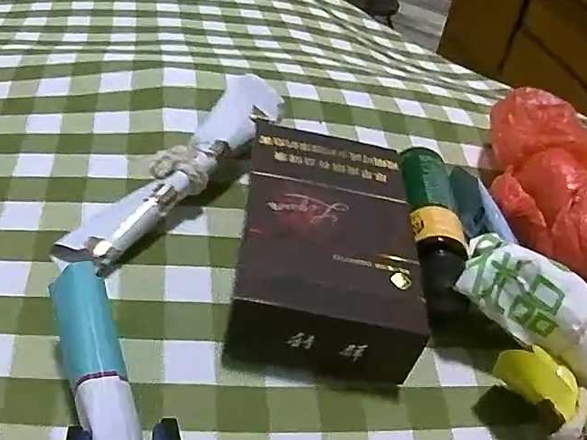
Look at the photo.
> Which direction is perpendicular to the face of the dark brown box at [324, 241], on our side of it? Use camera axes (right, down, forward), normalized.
[0.21, -0.73, -0.65]
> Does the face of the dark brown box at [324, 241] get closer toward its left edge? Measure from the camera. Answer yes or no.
Yes
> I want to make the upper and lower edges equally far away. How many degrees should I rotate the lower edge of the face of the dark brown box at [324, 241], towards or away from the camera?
Turn it away from the camera by 47 degrees
